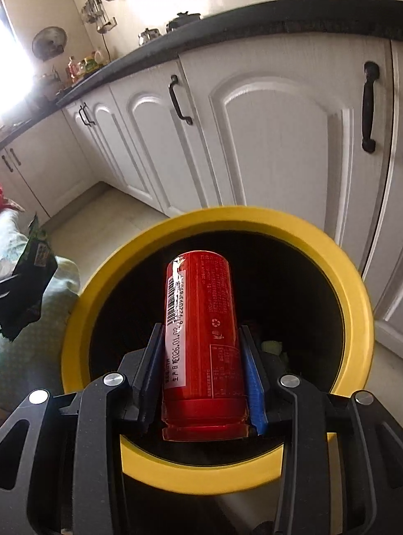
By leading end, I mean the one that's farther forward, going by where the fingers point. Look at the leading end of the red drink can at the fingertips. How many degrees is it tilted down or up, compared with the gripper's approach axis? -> up by 38 deg
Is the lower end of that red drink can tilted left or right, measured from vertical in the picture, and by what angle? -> right by 5 deg
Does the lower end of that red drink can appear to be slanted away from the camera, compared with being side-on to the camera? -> nope
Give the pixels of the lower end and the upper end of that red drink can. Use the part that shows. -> x=210, y=441 and x=194, y=250
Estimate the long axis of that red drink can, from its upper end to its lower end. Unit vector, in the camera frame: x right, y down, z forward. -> [0.07, 0.78, -0.62]
